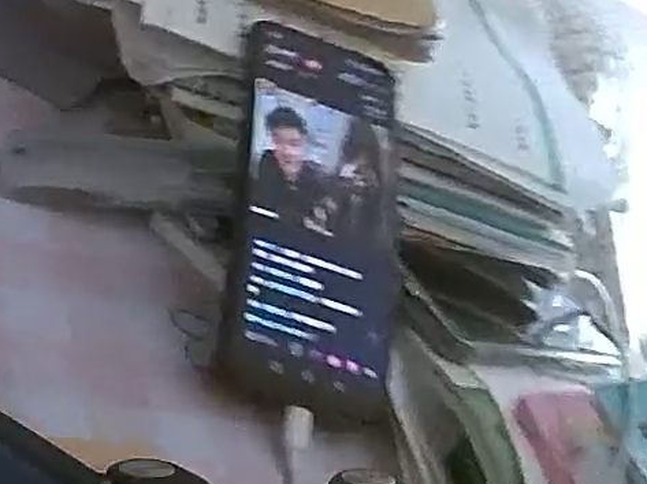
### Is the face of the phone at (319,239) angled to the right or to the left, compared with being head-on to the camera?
right

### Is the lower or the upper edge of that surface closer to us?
lower

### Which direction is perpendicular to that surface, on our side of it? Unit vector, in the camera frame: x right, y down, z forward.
(0.47, -0.40, -0.79)

